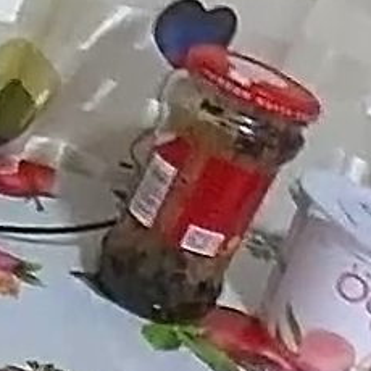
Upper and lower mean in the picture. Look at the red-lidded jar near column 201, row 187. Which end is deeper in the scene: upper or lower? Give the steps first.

Ends: lower column 145, row 317; upper column 258, row 60
Axis, upper to lower (right, down, forward): [-0.36, 0.88, 0.32]
Result: Lower

